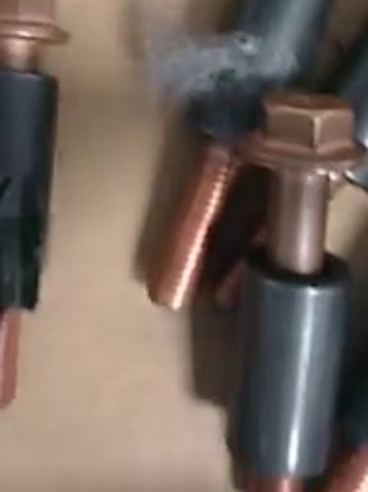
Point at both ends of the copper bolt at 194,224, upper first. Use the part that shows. 225,146 and 162,306
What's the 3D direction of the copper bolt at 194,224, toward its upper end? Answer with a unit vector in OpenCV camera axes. (0.37, -0.90, -0.24)
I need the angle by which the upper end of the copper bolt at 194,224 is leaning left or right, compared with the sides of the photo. Right by 22 degrees
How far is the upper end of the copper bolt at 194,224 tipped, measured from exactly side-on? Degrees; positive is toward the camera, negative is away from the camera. 13
